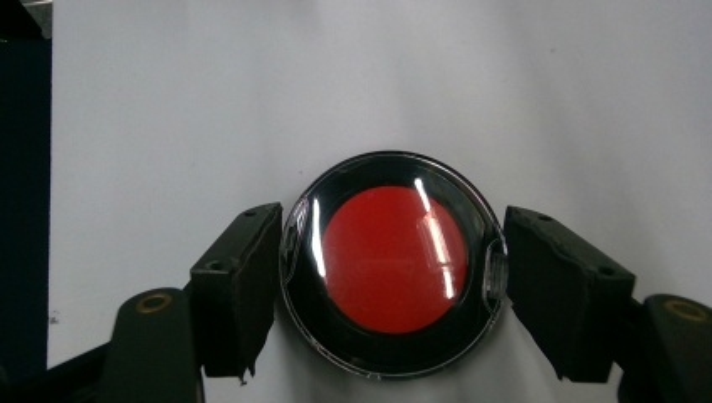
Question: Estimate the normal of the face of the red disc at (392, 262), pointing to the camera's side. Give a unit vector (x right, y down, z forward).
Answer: [0.00, -0.26, -0.97]

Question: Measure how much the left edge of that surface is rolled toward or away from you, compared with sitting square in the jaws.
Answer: 0°

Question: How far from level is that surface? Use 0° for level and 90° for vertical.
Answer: 1°

